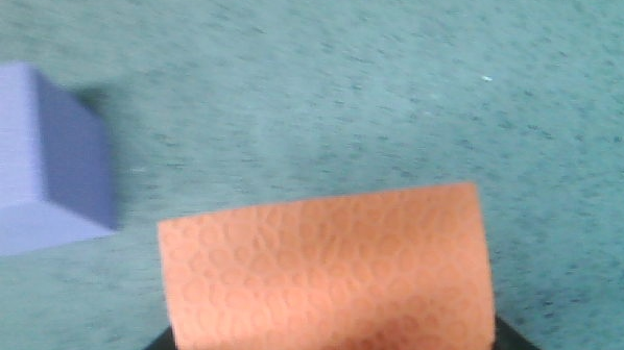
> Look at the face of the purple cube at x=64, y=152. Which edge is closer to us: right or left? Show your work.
Normal (right, down, forward): (0.98, -0.21, -0.05)
Result: the left edge
